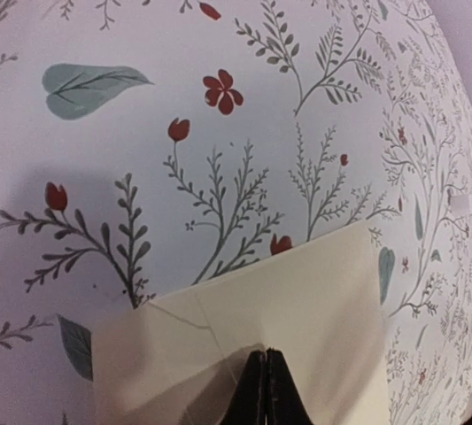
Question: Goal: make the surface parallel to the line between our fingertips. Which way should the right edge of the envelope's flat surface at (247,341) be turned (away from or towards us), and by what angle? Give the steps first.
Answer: Normal (right, down, forward): [0.55, -0.09, -0.83]
Line between the fingertips: [1.00, 0.00, -0.10]
Result: turn it 39° towards us

